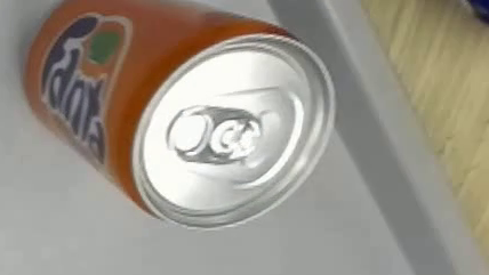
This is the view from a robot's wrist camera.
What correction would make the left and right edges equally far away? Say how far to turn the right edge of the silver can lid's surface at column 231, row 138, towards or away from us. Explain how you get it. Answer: Normal (right, down, forward): [0.42, 0.31, -0.85]
Result: Turn it 26° towards us
